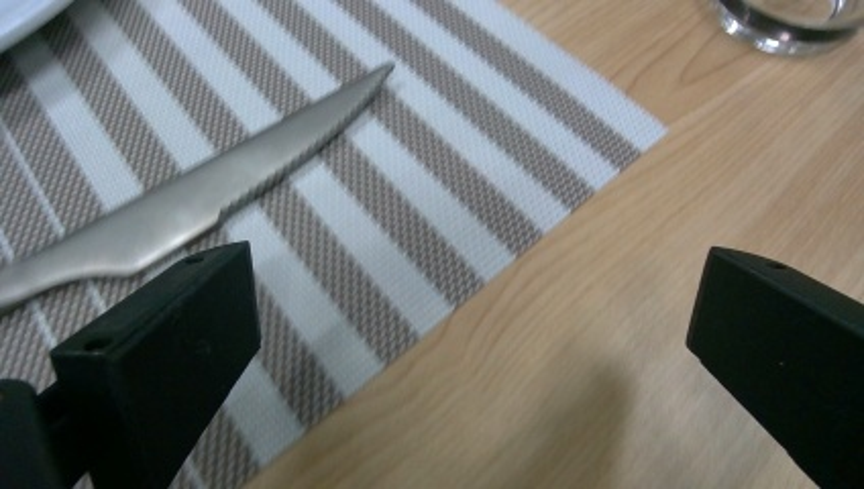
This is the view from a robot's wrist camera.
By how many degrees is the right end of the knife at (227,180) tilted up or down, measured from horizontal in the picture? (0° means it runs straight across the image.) 31 degrees up.
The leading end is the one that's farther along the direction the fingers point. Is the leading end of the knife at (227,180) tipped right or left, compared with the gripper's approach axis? Right.
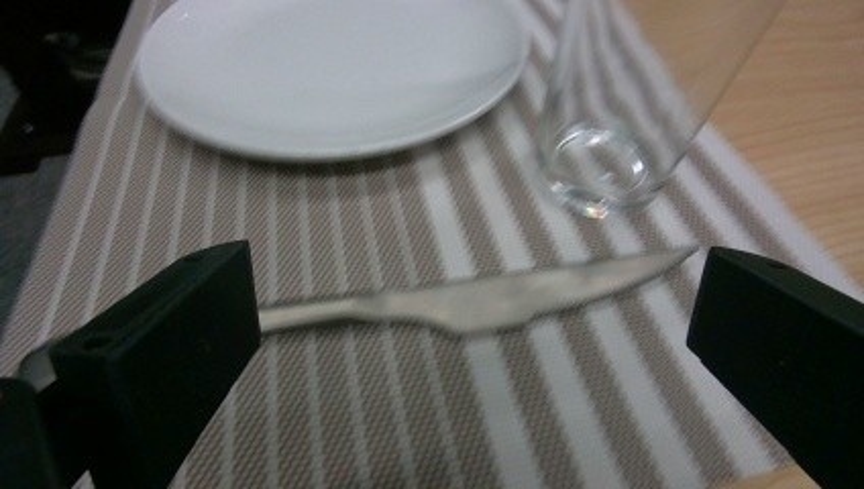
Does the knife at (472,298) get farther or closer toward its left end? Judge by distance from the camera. Closer.
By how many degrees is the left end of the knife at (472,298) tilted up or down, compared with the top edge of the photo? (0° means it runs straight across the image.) 7 degrees down.
